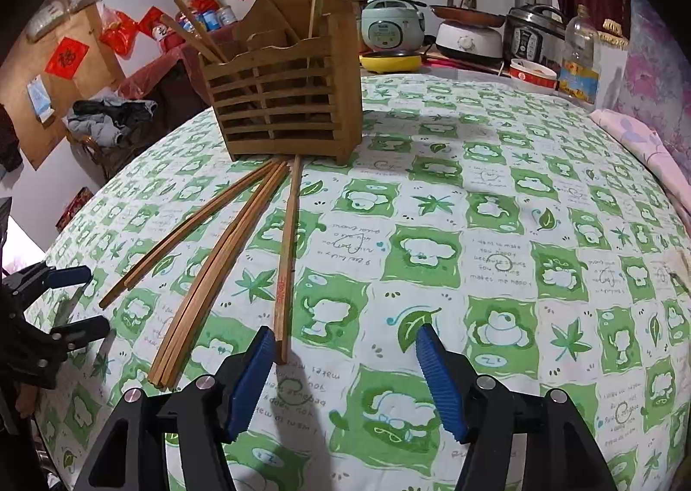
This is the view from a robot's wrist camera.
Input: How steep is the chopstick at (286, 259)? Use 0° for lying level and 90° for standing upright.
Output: 0 degrees
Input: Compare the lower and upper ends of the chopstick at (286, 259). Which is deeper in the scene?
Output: the upper end
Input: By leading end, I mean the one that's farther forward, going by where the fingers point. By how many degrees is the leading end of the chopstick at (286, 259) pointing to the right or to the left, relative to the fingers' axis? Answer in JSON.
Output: {"direction": "left", "degrees": 5}
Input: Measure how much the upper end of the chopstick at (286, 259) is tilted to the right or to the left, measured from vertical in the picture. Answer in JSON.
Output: {"direction": "right", "degrees": 5}
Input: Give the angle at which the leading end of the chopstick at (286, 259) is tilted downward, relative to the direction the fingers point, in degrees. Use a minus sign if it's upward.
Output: -36
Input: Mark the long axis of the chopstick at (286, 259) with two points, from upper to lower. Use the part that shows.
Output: (299, 155) and (280, 364)
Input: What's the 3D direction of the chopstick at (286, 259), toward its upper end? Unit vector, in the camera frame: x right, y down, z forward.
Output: [-0.07, -0.73, 0.68]
